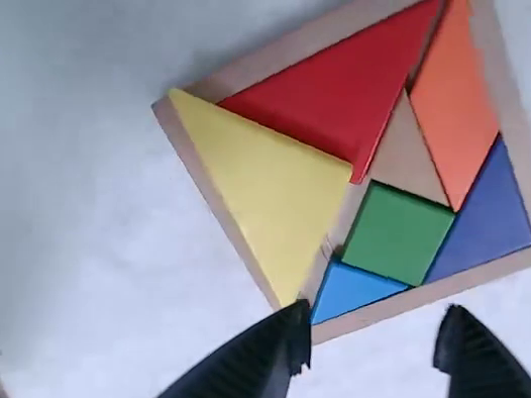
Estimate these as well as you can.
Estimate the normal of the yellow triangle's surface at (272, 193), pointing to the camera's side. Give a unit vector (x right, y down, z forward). [-0.17, 0.38, -0.91]
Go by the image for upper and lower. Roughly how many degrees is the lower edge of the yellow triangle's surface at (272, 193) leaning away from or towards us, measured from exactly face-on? 22° away.
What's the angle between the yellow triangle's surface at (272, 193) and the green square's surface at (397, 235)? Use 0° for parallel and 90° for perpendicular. 3°.
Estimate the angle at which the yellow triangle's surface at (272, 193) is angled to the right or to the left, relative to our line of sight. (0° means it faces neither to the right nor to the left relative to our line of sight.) 10° left.
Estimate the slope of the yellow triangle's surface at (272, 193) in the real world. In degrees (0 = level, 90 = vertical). 2°.
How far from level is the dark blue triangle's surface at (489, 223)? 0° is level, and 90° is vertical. 2°.
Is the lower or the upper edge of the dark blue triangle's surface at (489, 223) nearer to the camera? Upper.
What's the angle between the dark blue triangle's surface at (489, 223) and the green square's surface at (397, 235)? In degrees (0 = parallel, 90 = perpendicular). 1°.
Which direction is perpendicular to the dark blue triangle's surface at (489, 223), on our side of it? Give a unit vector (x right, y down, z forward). [-0.11, 0.36, -0.93]
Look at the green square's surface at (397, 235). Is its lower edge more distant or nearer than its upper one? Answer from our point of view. More distant.
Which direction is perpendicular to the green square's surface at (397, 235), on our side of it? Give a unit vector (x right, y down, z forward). [-0.12, 0.36, -0.93]
